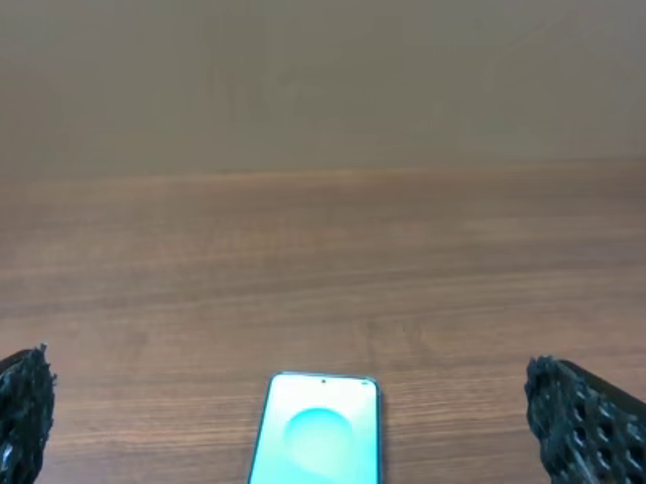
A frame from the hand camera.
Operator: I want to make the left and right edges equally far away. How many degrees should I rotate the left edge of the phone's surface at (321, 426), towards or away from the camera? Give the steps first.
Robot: Normal (right, down, forward): (-0.03, -0.82, -0.58)
Result: turn it 2 deg towards the camera
